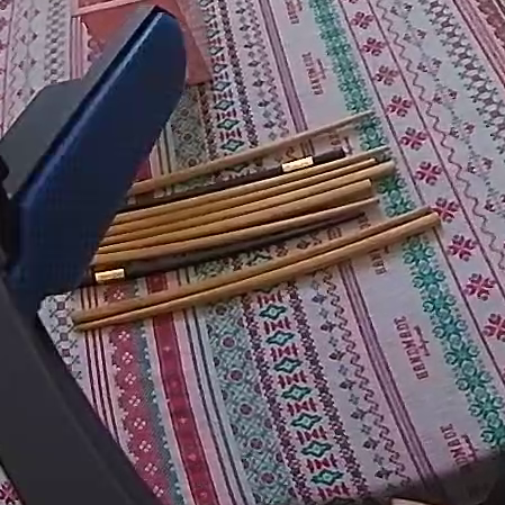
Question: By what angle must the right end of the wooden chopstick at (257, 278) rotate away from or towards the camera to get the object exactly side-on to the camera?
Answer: turn it away from the camera by 8 degrees

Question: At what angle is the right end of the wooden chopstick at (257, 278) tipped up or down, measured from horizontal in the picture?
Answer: up by 17 degrees

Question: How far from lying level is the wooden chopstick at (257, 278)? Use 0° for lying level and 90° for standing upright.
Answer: 0 degrees

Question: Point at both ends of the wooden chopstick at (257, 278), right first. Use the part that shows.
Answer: (437, 213) and (72, 322)

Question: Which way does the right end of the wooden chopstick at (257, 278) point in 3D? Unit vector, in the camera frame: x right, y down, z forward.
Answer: [0.93, -0.34, -0.12]

